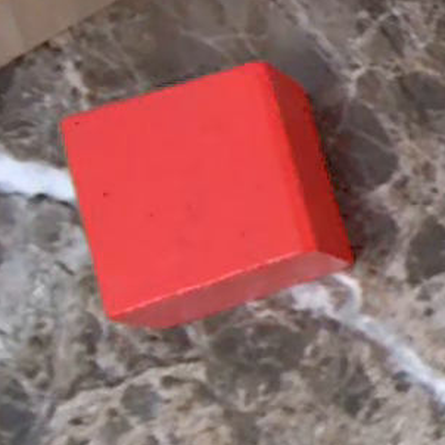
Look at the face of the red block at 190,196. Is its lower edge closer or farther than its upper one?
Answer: Closer
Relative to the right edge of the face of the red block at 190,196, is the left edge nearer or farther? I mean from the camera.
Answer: Farther
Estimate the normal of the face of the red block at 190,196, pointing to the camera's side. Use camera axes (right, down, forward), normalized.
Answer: x=-0.44, y=-0.21, z=-0.87
